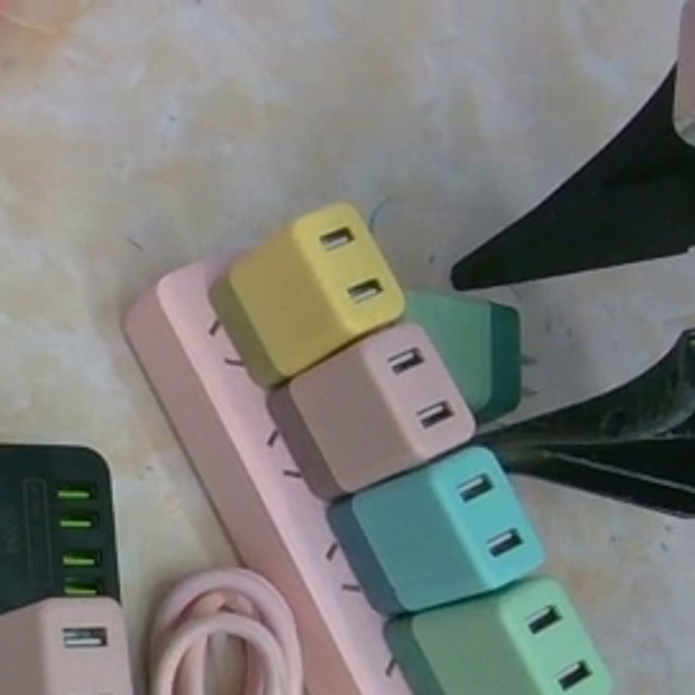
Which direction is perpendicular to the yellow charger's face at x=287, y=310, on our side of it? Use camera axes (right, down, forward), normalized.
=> [-0.63, 0.28, -0.72]
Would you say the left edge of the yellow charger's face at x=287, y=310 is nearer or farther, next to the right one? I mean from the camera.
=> farther
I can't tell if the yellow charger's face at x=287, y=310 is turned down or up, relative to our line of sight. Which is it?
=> down
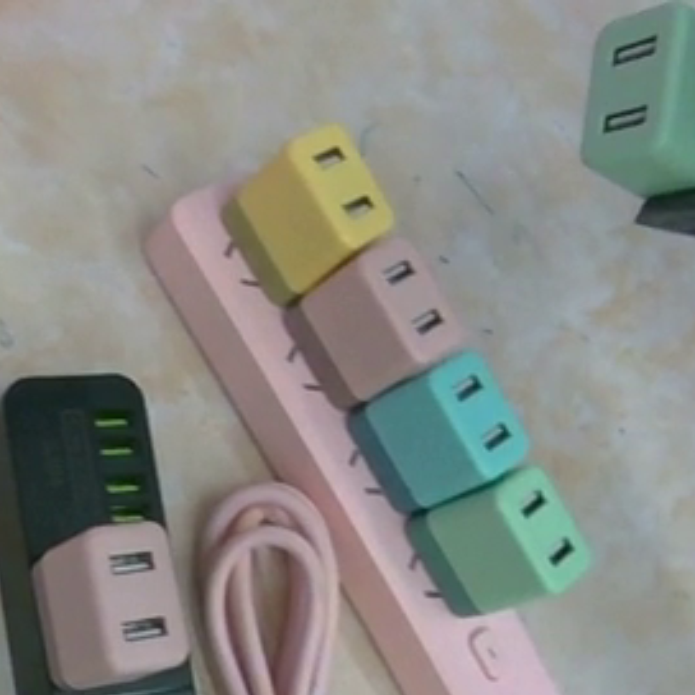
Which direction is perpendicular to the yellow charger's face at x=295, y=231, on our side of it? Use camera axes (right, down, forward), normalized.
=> [-0.62, 0.37, -0.69]
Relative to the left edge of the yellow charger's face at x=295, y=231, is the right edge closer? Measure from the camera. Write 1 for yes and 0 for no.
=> 1
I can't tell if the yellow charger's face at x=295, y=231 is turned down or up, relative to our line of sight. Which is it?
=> down
